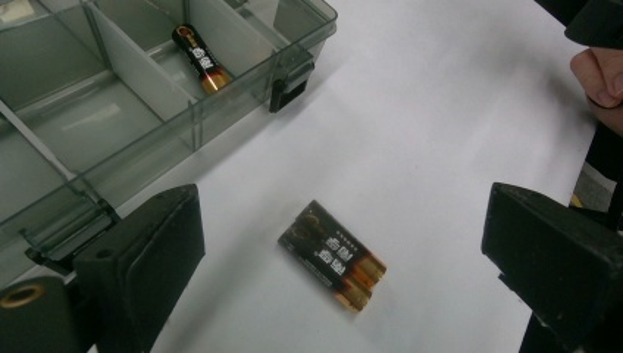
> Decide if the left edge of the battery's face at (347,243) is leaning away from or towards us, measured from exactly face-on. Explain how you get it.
Normal (right, down, forward): (0.26, -0.35, -0.90)
Result: Towards
